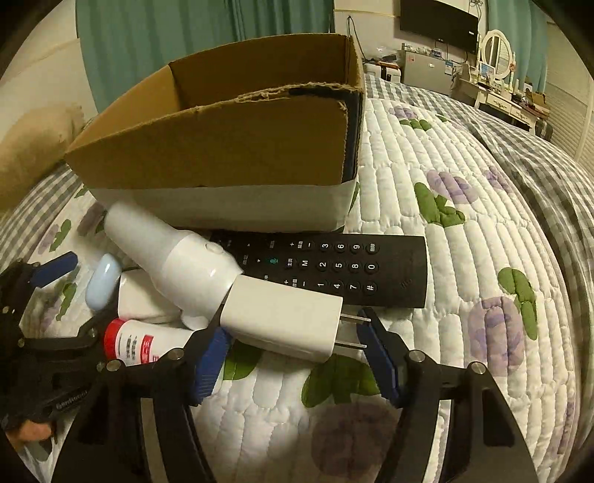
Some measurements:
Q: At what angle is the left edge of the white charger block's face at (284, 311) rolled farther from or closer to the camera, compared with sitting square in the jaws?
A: 2 degrees farther
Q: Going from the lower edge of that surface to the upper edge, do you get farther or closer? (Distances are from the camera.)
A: Farther
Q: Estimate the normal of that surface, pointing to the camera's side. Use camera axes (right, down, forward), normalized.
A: (-0.03, -0.75, -0.66)
